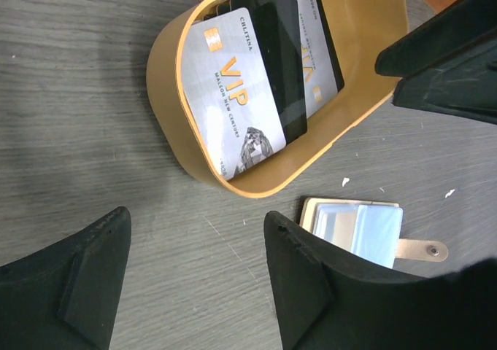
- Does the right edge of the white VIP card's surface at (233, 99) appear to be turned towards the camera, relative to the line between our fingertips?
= no
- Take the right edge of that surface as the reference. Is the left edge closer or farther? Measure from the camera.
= closer
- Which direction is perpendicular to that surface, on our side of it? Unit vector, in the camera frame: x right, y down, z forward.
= (0.63, 0.14, -0.76)
